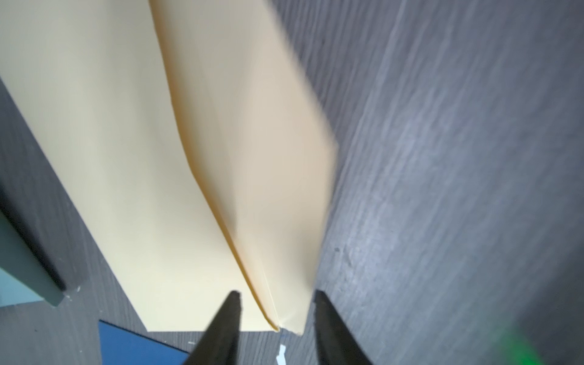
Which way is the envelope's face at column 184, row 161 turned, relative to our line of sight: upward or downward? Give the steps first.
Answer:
Normal (right, down, forward): (-0.11, 0.35, -0.93)
Result: Downward.
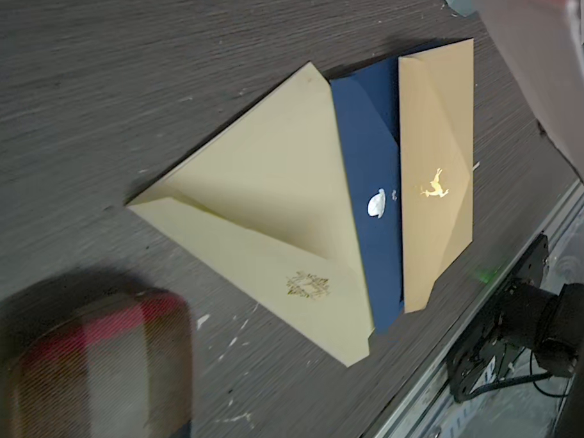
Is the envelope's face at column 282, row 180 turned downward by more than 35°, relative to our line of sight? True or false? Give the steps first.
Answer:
Normal (right, down, forward): (0.57, 0.28, -0.77)
Result: False.
